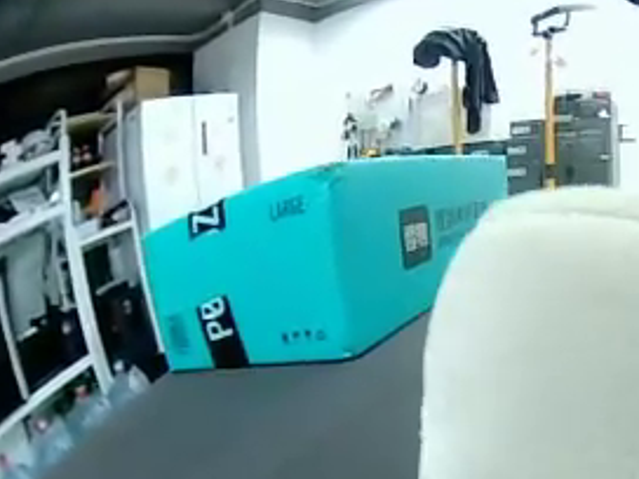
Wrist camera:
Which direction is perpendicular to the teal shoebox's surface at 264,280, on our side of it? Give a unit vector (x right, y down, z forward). (-0.60, 0.19, -0.77)
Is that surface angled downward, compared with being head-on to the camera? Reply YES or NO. YES
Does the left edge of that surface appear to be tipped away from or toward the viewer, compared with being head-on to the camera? away from the viewer
